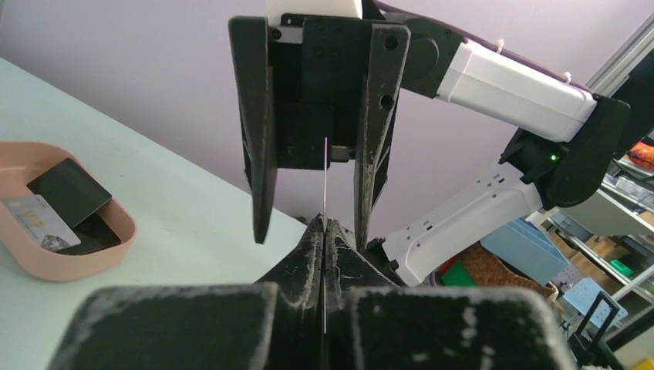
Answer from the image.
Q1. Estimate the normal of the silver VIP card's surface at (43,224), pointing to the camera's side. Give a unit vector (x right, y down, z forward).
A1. (0.54, -0.78, -0.33)

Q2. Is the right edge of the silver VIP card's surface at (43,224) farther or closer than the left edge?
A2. farther

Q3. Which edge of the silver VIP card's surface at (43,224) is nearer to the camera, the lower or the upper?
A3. the lower edge

